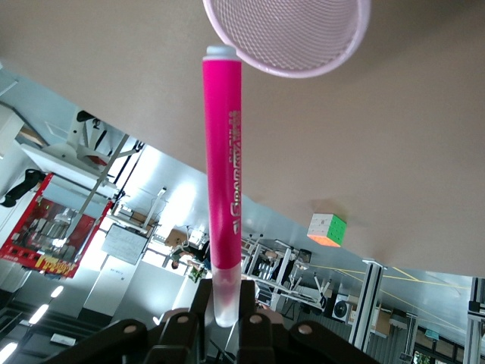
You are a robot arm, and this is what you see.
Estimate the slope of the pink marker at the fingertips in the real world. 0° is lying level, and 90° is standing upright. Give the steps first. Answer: Ends: upper x=220, y=45; lower x=228, y=326
Axis, lower to upper (right, down, forward): [0.00, -0.91, -0.41]
Up: [-0.35, 0.88, -0.32]
Result: 42°
